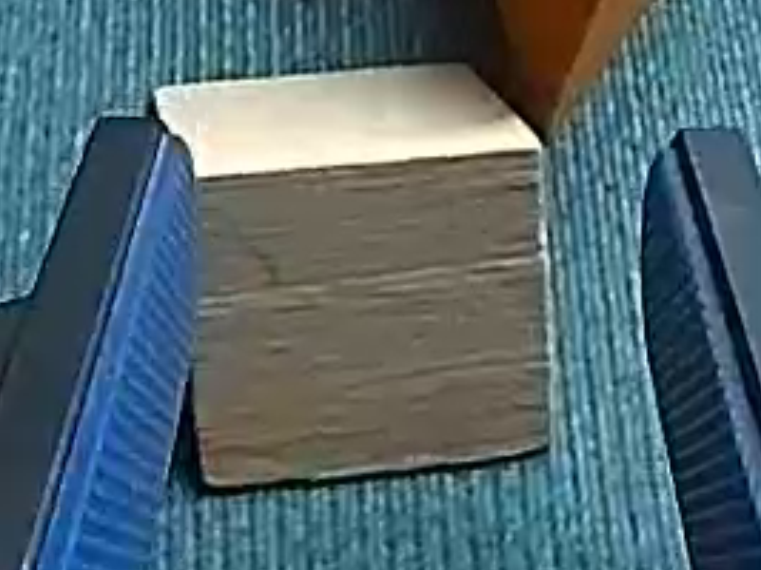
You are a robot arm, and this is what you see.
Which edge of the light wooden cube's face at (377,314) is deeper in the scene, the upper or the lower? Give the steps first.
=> Normal (right, down, forward): x=0.20, y=0.36, z=-0.91
Result: lower
